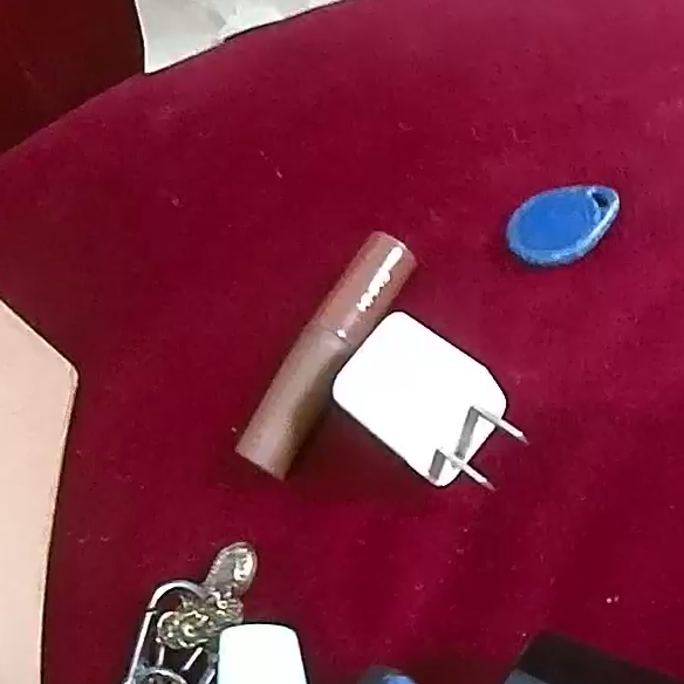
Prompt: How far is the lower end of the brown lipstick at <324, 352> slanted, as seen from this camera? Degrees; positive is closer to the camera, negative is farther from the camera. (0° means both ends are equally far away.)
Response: 11

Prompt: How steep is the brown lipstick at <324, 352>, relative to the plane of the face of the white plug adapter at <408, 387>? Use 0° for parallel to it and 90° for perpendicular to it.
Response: 7 deg

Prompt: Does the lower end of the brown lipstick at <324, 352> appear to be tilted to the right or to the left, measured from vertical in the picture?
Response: left

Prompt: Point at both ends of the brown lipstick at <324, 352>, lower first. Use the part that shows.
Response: <256, 468> and <399, 240>

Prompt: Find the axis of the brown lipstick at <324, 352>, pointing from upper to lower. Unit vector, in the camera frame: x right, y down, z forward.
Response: (-0.53, 0.82, -0.22)

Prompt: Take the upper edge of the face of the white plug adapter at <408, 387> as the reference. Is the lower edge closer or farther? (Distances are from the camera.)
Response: closer

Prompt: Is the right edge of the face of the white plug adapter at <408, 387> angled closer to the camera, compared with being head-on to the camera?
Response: yep

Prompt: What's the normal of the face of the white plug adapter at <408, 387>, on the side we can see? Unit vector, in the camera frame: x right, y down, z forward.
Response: (-0.44, -0.36, -0.82)

